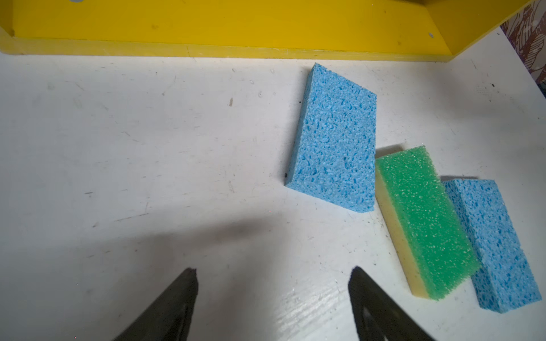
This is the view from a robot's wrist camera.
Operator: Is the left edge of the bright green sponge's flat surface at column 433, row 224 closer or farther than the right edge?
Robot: closer
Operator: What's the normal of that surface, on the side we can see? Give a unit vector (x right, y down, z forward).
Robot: [0.32, -0.29, -0.90]
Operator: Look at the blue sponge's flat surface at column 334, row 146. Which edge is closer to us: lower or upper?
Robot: lower
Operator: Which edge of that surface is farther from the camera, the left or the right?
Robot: right
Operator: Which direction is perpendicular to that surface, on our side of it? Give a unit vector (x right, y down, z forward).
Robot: [0.33, -0.28, -0.90]
